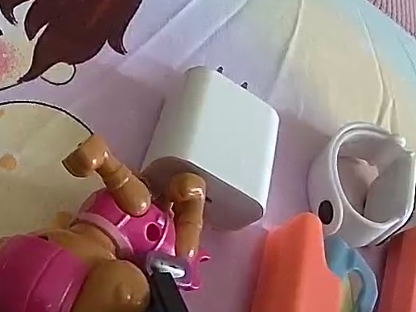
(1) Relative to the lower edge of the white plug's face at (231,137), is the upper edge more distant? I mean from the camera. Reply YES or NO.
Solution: YES
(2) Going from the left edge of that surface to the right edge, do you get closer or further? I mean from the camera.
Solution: further
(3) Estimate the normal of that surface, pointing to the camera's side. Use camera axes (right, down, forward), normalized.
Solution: [0.52, -0.40, -0.76]
